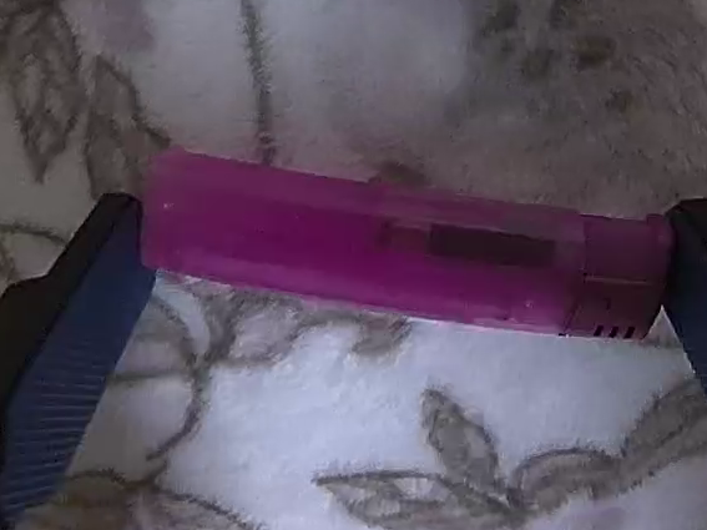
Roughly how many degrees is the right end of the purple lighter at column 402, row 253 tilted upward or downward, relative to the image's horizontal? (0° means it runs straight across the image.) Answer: Downward by 9°.
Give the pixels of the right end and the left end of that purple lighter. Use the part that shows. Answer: column 666, row 284 and column 141, row 201
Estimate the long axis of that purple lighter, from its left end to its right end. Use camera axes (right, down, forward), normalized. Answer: [0.99, 0.17, -0.01]
